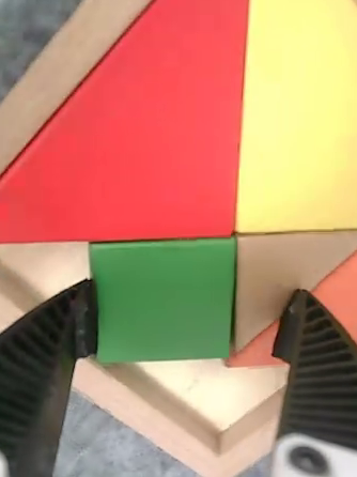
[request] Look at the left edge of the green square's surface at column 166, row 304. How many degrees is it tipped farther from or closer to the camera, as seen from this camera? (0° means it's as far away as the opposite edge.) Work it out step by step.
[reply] Normal (right, down, forward): (0.09, 0.46, -0.88)
Result: closer by 4°
